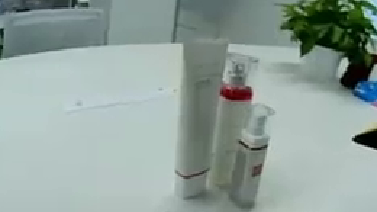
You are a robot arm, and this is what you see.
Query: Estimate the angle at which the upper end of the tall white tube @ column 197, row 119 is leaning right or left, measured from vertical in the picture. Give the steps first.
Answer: Ends: upper column 204, row 39; lower column 192, row 199
Result: 4 degrees right.
